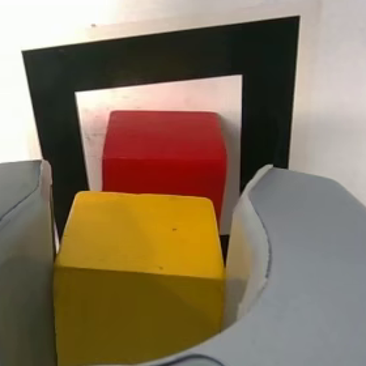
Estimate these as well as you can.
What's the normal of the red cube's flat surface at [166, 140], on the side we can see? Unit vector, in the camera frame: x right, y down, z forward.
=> x=0.07, y=-0.86, z=-0.50
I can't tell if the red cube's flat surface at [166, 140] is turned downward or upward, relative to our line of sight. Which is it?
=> Upward
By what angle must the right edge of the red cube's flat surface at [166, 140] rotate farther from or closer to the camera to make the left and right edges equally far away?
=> Turn it 6° closer to the camera
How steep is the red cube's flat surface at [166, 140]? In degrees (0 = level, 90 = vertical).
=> 89°
